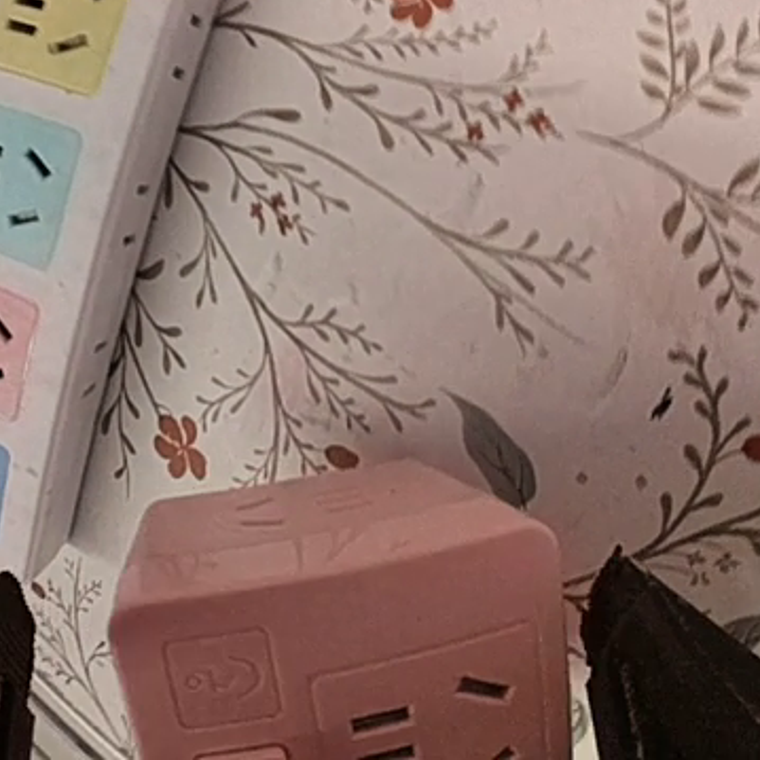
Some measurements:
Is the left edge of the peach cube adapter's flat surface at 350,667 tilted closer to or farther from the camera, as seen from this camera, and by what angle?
Closer to the camera by 10 degrees
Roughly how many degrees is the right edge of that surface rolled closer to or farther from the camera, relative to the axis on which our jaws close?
Farther from the camera by 6 degrees
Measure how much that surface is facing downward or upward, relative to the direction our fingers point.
Upward by 36 degrees
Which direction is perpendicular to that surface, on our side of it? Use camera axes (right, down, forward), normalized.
x=0.20, y=-0.02, z=-0.98
